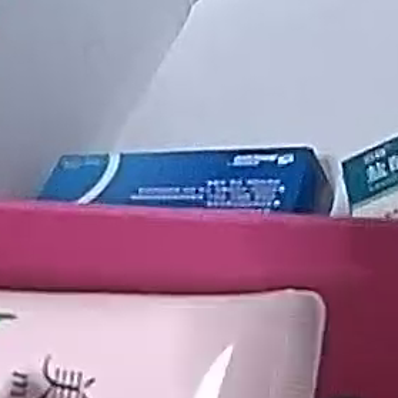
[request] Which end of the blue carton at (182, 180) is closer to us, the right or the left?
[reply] the right end
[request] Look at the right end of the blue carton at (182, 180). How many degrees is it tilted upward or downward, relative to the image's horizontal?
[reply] 1° upward
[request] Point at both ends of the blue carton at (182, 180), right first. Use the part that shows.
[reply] (327, 178) and (37, 181)
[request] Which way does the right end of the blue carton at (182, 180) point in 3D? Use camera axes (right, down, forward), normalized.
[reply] [0.86, 0.00, -0.51]
